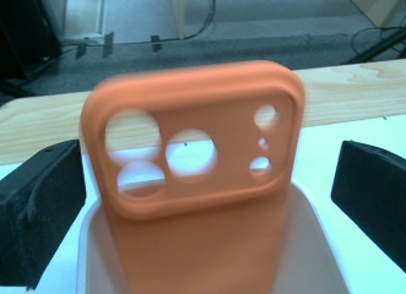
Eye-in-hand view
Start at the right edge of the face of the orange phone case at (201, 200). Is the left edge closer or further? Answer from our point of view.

Closer.

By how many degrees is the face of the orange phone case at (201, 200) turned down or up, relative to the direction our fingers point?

Down by 13 degrees.

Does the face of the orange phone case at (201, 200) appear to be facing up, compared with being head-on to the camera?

No.

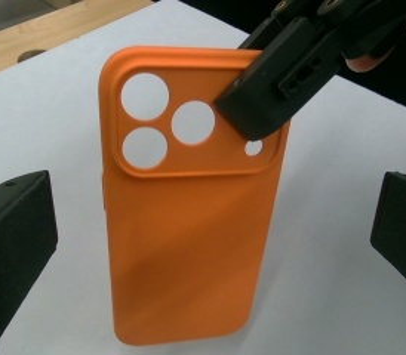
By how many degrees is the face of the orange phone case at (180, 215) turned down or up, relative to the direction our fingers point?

Down by 8 degrees.

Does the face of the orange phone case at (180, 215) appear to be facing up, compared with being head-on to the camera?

No.

